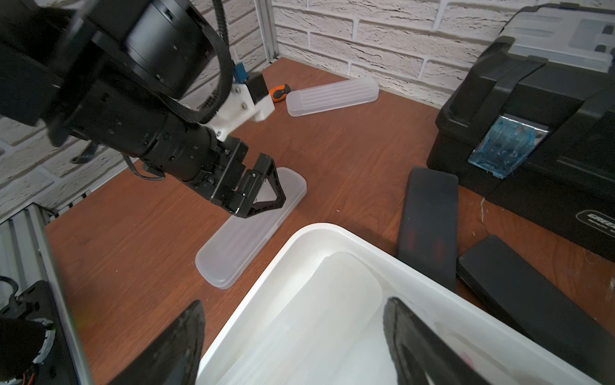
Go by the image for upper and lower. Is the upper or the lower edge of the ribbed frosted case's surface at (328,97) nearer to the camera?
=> lower
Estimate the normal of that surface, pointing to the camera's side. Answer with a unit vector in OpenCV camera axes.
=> (-0.06, -0.55, -0.83)
